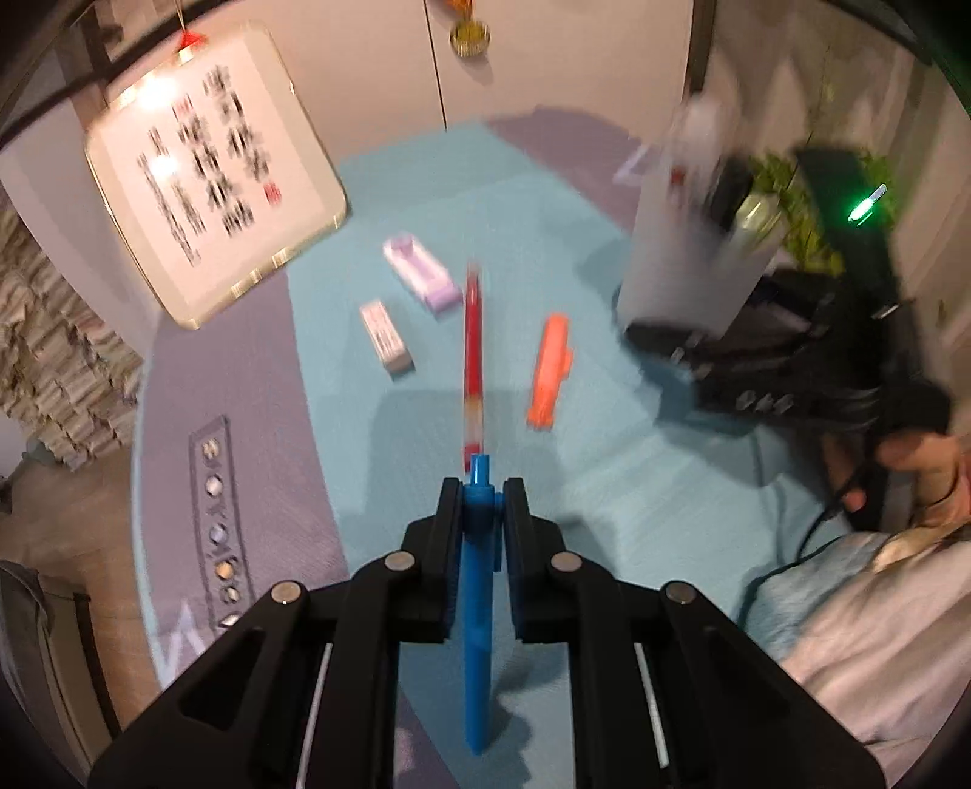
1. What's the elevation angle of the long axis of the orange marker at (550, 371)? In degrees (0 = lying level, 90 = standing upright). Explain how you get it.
Ends: upper (559, 313); lower (539, 429)
Axis, lower to upper (right, down, forward): x=0.22, y=-0.90, z=0.38
Up: x=-0.09, y=-0.48, z=-0.87
Result: 5 degrees
